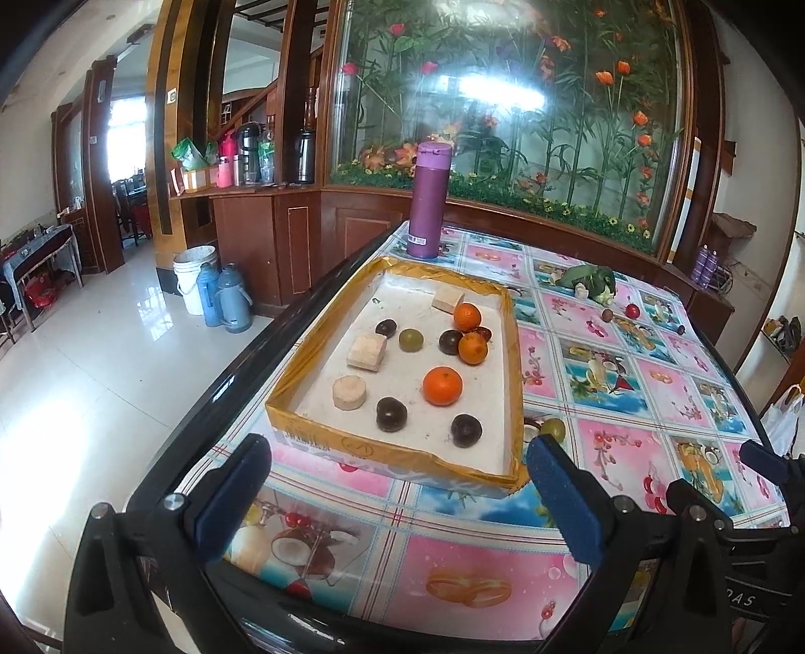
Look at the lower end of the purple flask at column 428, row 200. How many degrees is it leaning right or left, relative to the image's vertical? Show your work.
Ends: lower column 422, row 258; upper column 434, row 141
Result: left by 6 degrees
